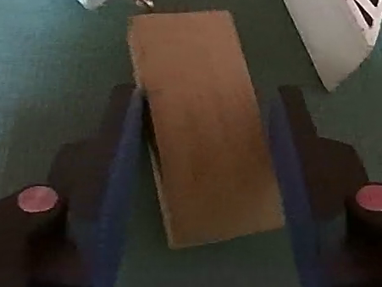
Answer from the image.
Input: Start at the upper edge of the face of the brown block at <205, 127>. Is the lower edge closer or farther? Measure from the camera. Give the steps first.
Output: Normal (right, down, forward): (0.15, -0.24, -0.96)
Result: closer
